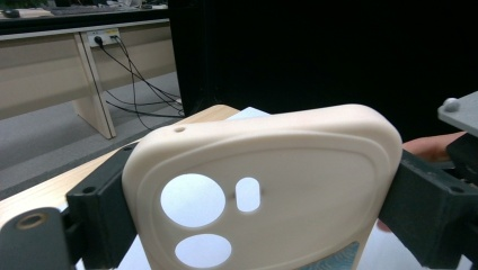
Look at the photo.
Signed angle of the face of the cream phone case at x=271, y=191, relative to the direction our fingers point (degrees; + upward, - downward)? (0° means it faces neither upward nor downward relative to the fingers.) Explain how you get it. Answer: Normal (right, down, forward): (0.10, 0.41, -0.91)
Fingers: (0.00, -0.30, 0.95)
Result: -7
